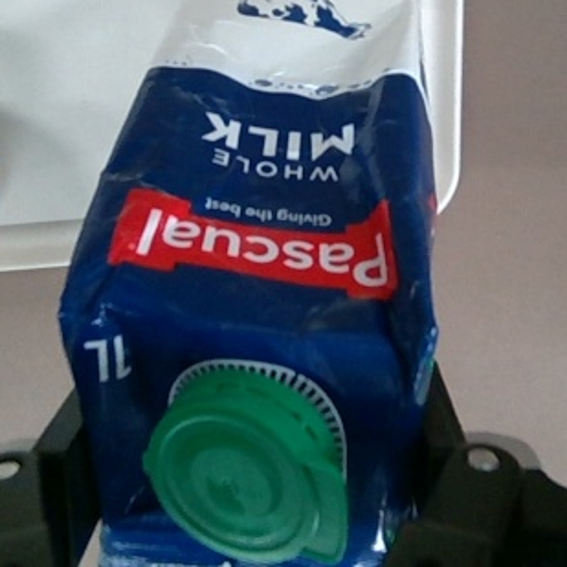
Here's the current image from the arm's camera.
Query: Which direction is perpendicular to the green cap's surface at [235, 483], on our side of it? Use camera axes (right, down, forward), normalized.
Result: x=-0.19, y=0.52, z=-0.83
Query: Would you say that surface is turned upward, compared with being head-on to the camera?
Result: no
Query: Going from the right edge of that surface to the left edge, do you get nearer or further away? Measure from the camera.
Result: further away
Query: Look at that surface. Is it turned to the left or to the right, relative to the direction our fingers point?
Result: left
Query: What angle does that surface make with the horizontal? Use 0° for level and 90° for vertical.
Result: 15 degrees
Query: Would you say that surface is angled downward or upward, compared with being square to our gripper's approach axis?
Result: down
